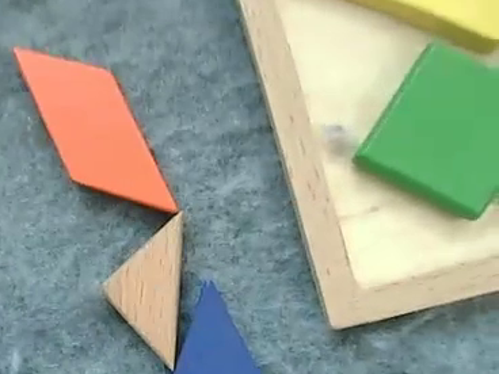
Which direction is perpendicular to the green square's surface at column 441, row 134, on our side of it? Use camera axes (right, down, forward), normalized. x=0.03, y=-0.18, z=-0.98
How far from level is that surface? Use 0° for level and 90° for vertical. 1 degree
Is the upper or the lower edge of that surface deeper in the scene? upper
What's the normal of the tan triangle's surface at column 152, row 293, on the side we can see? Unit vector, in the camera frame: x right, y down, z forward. x=0.02, y=-0.19, z=-0.98
